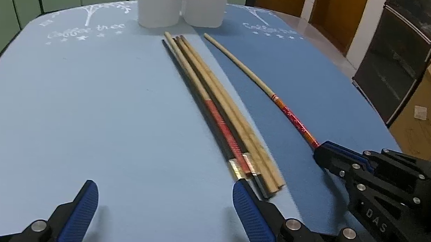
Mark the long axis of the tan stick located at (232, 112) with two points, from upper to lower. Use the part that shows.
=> (180, 37) and (278, 190)
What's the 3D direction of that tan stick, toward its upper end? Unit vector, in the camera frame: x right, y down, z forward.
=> [-0.40, -0.72, 0.57]
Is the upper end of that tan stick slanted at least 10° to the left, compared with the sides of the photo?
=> yes
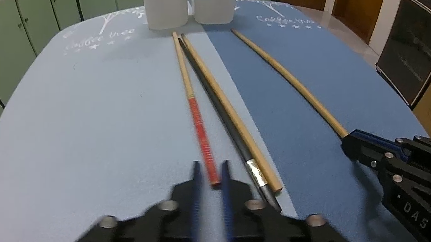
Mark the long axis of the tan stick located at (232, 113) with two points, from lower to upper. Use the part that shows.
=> (279, 191) and (182, 36)
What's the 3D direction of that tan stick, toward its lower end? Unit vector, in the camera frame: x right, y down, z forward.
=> [0.38, 0.71, -0.60]
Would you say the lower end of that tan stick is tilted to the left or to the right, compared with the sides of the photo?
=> to the right
